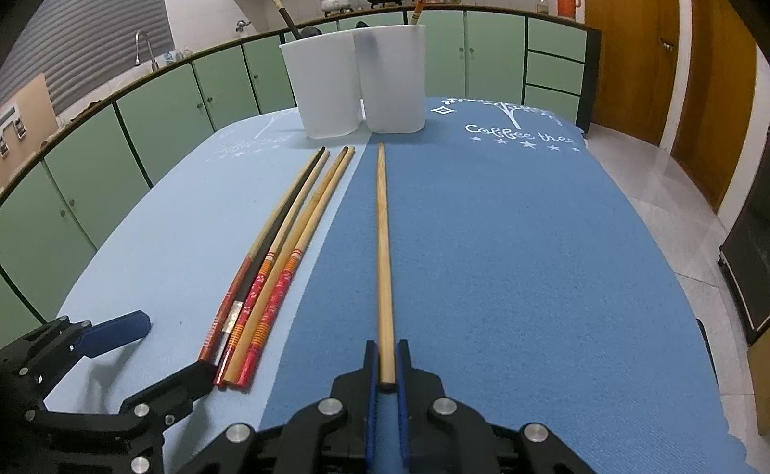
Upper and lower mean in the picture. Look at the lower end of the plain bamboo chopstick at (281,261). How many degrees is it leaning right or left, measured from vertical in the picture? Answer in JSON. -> {"direction": "left", "degrees": 27}
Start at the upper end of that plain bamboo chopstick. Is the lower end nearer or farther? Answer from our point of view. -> nearer
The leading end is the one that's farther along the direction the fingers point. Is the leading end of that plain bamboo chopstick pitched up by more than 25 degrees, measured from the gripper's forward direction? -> yes
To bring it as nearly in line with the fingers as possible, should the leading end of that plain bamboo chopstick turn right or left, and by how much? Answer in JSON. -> {"turn": "left", "degrees": 11}
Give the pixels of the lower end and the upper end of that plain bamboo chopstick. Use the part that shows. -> (228,382) and (347,146)
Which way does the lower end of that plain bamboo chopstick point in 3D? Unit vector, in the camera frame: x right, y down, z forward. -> [-0.16, 0.66, -0.73]
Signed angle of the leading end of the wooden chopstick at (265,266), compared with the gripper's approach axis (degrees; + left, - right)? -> -7
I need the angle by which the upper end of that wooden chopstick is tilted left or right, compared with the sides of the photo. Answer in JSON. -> {"direction": "right", "degrees": 25}
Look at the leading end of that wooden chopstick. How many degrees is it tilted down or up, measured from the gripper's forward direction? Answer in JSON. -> {"direction": "up", "degrees": 34}
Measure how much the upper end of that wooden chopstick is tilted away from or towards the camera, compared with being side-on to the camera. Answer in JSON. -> {"direction": "away", "degrees": 45}
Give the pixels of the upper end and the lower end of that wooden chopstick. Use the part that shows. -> (329,151) and (217,387)
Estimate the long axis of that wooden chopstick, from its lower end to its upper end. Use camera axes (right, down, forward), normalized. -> [0.10, -0.66, 0.75]
